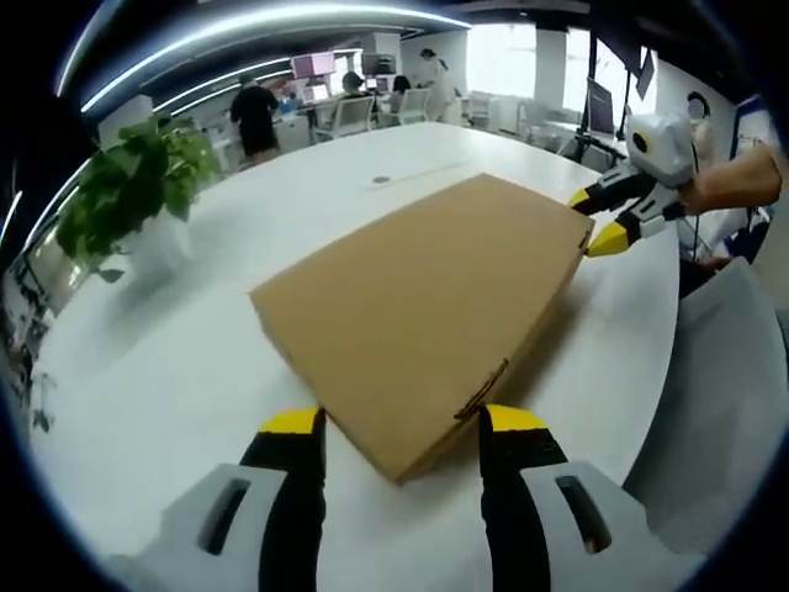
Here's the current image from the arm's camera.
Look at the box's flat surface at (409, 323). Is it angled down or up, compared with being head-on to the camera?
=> up
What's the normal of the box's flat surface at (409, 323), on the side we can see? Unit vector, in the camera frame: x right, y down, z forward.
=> x=-0.05, y=-0.68, z=-0.74
